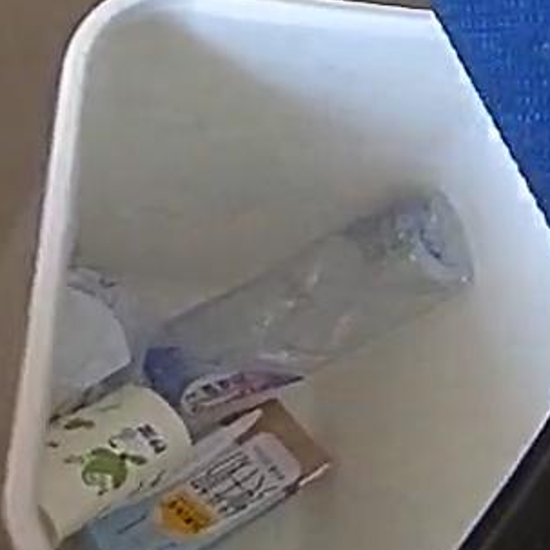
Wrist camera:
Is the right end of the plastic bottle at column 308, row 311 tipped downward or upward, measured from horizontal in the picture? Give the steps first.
Ends: right column 458, row 216; left column 152, row 394
Result: upward
